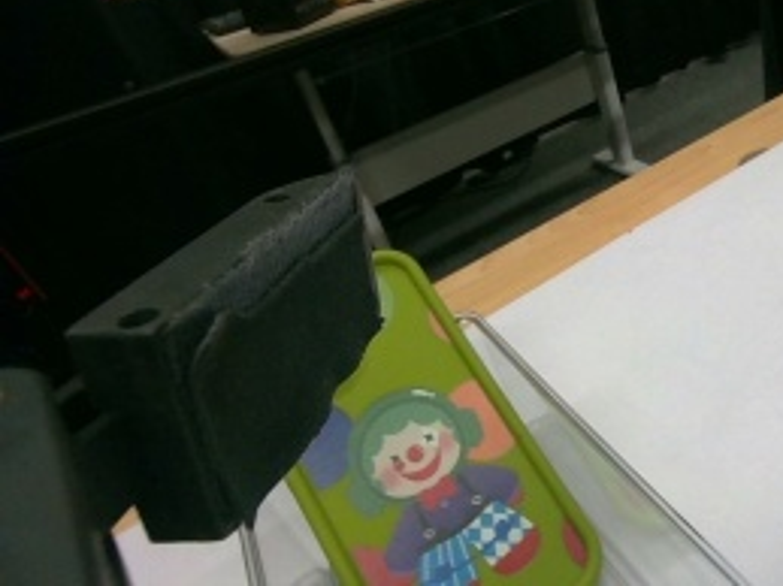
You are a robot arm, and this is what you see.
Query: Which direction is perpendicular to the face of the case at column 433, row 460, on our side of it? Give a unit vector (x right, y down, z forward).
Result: (-0.13, -0.40, -0.91)
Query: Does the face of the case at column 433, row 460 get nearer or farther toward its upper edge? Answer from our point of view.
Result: Farther.
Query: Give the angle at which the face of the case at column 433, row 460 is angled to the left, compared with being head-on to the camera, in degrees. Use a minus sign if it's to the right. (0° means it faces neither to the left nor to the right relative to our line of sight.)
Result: 5
